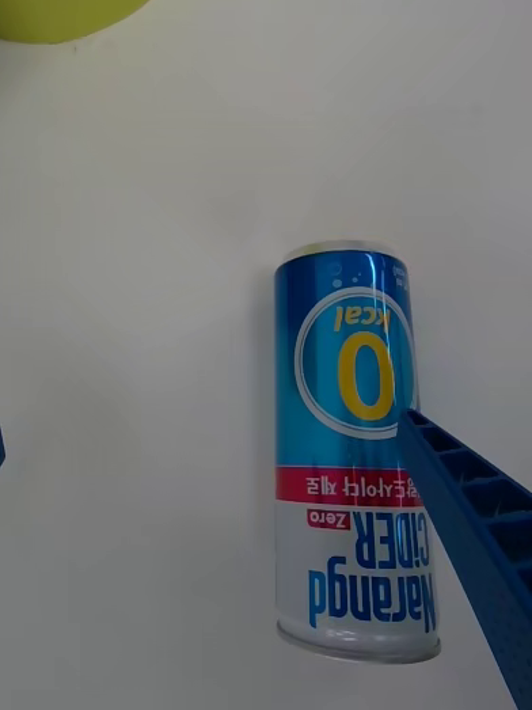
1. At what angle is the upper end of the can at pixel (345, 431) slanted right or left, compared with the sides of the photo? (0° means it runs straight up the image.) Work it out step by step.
Ends: upper (343, 242); lower (348, 658)
Result: 1° left
